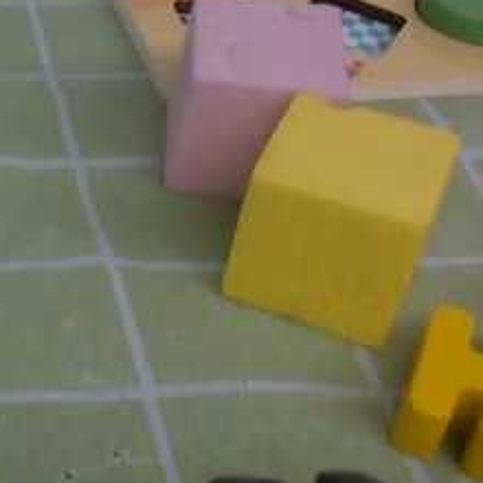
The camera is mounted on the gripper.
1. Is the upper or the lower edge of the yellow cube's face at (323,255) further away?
The lower edge
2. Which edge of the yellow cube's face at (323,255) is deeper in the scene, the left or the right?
The left edge
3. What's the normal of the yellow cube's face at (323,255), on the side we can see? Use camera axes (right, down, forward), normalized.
[-0.30, 0.53, -0.79]
